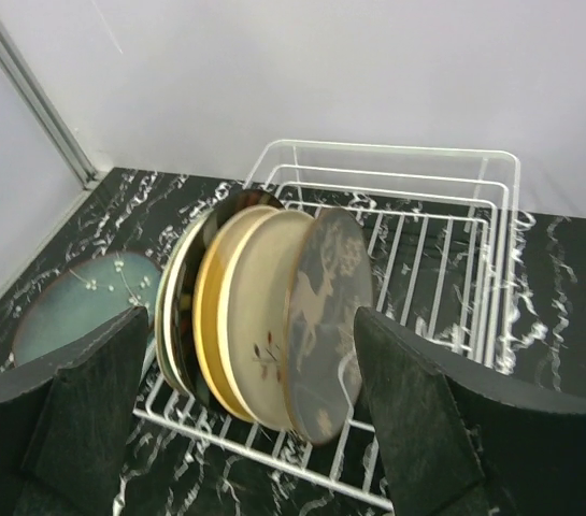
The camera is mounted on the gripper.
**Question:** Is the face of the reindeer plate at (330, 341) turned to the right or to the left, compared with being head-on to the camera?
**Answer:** Right

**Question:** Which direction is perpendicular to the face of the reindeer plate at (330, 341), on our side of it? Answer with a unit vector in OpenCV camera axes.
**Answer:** x=0.83, y=-0.03, z=-0.55

